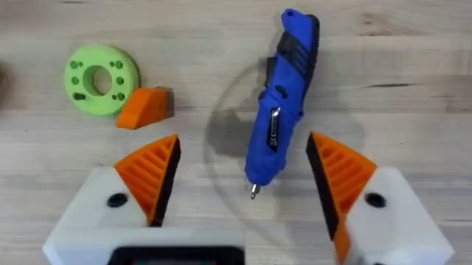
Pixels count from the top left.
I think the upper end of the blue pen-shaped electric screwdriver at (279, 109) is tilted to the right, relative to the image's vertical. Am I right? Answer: yes
